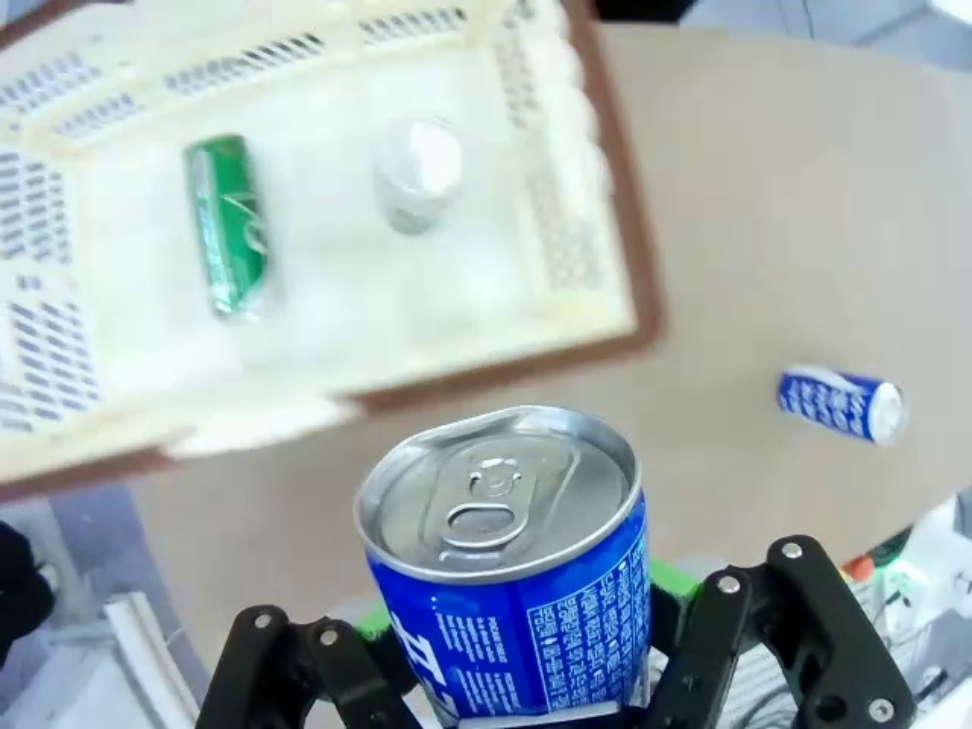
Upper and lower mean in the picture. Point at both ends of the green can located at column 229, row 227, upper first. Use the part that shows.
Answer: column 215, row 137 and column 248, row 317
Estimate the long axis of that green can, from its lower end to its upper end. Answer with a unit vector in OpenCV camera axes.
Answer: (-0.23, -0.97, -0.12)
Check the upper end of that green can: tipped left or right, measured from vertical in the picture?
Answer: left
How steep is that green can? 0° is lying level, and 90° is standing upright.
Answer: 1°
